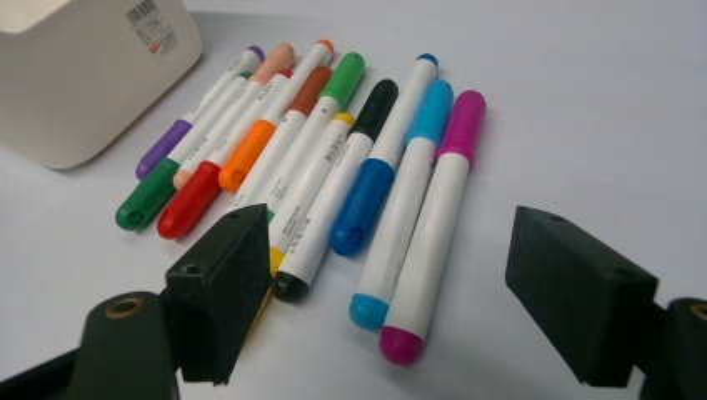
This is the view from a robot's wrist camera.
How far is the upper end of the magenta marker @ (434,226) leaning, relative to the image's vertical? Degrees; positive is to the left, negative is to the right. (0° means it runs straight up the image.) -17
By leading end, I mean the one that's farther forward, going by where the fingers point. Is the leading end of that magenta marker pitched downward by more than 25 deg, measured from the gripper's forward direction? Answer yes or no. No.
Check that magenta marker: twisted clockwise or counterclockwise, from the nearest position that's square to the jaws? CW.
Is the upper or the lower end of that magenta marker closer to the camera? The lower end.
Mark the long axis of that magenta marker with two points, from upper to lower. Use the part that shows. (475,91) and (392,362)
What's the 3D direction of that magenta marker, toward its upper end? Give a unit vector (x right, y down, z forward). (0.36, -0.81, 0.46)
